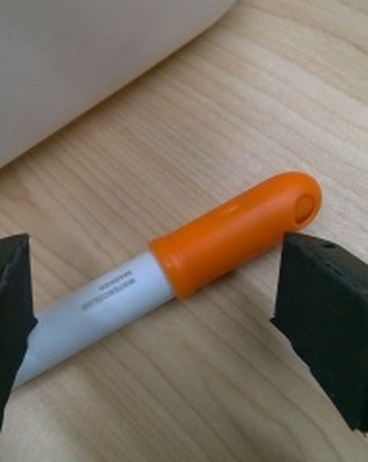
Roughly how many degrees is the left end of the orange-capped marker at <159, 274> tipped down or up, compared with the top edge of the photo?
30° down
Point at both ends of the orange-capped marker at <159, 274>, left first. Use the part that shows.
<4, 362> and <317, 184>
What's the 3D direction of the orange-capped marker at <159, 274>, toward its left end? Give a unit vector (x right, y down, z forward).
x=-0.85, y=0.49, z=-0.19
